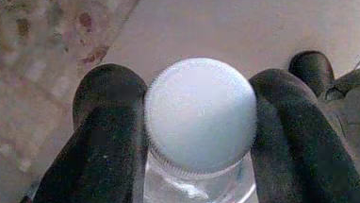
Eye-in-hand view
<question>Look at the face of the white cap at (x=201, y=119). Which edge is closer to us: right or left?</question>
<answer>Left.</answer>
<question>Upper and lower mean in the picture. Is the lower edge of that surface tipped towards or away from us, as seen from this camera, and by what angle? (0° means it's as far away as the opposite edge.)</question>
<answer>7° towards.</answer>
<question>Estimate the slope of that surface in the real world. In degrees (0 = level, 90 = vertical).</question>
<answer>26°.</answer>
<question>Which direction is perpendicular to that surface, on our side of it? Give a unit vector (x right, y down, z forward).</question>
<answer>(0.12, -0.17, -0.98)</answer>
